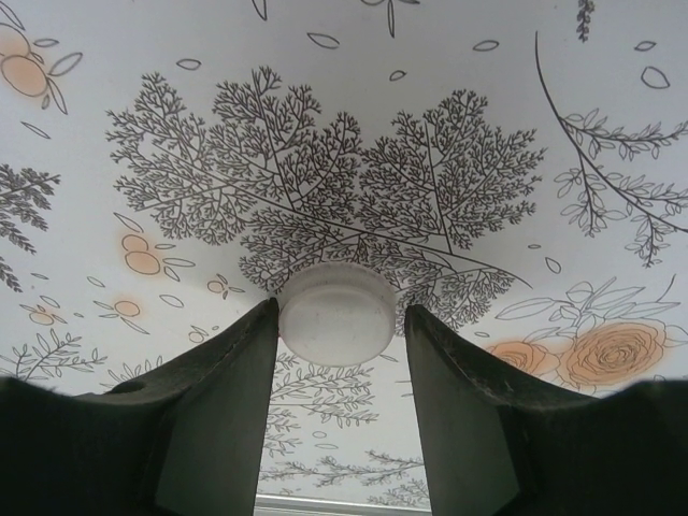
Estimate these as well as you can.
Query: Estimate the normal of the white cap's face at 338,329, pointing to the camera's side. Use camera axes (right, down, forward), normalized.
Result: [-0.04, 0.50, -0.86]
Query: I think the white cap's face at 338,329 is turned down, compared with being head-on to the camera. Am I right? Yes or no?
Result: yes
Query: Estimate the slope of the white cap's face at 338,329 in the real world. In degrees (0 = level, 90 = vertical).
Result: 8°
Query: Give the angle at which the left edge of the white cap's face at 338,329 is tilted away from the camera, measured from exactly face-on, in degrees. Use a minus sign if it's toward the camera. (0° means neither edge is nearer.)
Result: 4
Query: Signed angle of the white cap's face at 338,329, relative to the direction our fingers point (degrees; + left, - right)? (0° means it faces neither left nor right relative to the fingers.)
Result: 2
